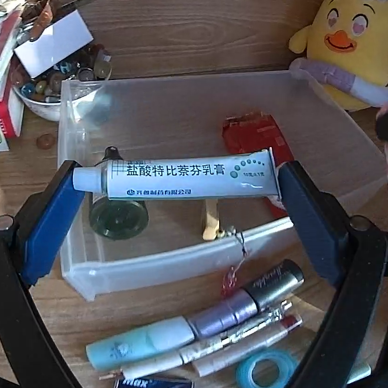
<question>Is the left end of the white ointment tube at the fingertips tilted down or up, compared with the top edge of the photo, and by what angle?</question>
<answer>2° down.</answer>
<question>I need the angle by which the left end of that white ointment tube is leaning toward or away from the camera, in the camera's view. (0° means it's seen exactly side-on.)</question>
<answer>5° toward the camera.</answer>
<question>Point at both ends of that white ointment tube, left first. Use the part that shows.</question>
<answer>(72,179) and (278,172)</answer>
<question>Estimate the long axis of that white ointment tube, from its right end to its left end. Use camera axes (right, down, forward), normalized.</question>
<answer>(-0.99, 0.05, -0.14)</answer>
